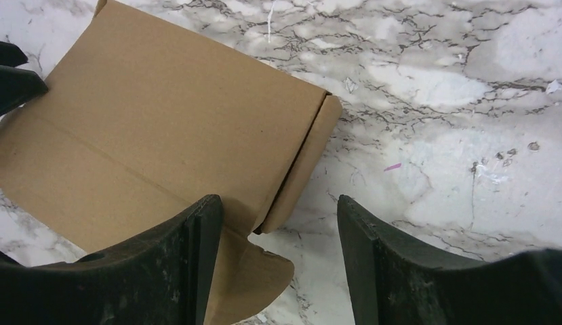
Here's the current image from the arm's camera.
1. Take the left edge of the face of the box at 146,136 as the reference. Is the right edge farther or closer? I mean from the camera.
closer
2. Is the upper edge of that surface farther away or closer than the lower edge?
farther away
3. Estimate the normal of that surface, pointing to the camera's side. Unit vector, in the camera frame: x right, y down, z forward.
x=-0.14, y=-0.25, z=-0.96
